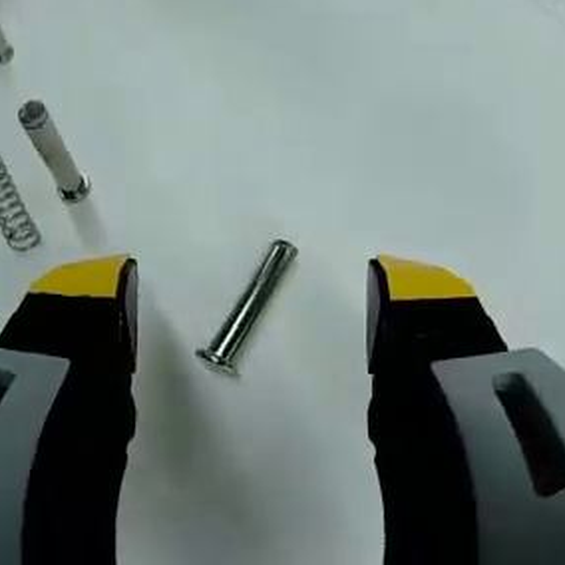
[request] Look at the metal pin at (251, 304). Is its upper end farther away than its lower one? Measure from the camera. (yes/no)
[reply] yes
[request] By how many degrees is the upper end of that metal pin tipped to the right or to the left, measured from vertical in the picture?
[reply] 31° to the right
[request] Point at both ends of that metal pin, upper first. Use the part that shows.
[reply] (287, 241) and (213, 365)
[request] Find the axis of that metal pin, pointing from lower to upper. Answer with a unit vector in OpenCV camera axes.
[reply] (0.45, -0.85, 0.27)
